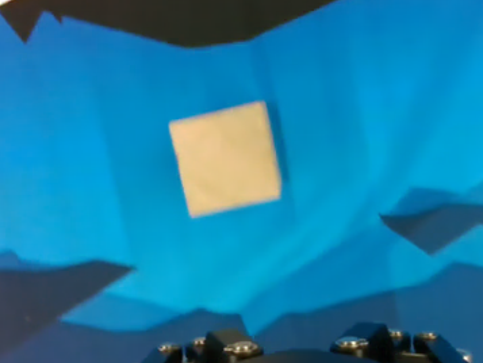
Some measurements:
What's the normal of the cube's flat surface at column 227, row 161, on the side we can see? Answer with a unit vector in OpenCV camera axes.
(-0.10, 0.12, -0.99)

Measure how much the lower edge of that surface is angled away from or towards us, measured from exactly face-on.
Away by 5°

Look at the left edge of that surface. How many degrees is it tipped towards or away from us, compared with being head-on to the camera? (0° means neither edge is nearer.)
Away by 7°

